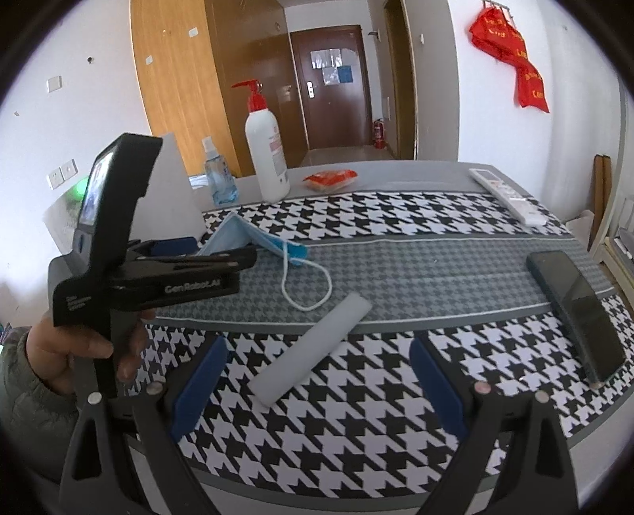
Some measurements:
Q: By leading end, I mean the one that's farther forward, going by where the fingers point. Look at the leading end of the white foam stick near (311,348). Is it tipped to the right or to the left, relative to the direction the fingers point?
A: Right.
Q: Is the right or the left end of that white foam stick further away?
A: Right.
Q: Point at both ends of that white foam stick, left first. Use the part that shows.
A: (256,397) and (363,297)
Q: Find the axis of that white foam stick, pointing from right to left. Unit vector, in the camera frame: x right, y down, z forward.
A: [-0.69, 0.52, -0.50]
